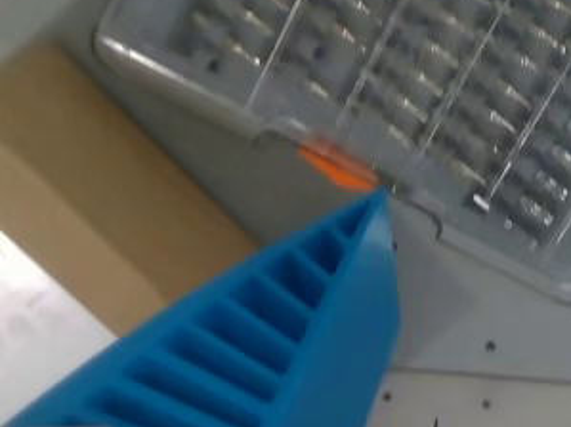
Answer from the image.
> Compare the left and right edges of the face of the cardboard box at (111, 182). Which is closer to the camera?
left
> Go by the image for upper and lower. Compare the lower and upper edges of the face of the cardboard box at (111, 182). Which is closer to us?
lower
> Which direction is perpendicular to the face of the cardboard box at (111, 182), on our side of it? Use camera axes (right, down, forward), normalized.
x=0.69, y=-0.55, z=-0.48
